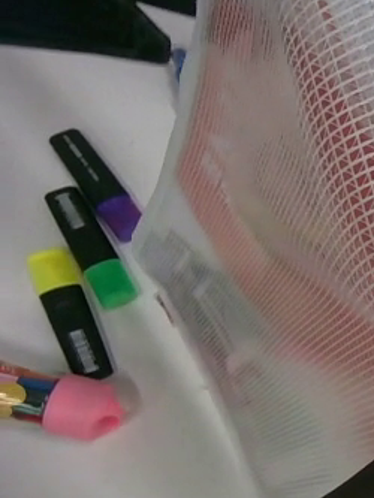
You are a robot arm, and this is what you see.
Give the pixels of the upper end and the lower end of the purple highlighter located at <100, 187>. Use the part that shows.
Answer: <61, 132> and <136, 237>
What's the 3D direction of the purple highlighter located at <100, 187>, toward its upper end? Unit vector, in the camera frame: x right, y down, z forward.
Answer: x=-0.49, y=-0.75, z=0.44
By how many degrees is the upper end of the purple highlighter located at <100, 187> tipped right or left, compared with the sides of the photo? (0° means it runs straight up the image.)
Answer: Left by 36 deg
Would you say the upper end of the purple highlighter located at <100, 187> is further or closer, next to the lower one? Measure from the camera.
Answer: Further
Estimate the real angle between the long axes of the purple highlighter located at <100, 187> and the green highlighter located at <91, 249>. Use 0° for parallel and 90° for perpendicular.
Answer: 3 deg
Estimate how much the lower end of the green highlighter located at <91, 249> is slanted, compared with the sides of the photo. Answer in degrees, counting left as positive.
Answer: -31
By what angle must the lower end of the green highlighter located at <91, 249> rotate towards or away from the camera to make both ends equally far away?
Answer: Turn it away from the camera by 30 deg
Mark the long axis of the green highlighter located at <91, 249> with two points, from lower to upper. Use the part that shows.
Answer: <124, 303> and <55, 190>
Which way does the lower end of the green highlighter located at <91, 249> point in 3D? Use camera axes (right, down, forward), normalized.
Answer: x=0.44, y=0.78, z=-0.45
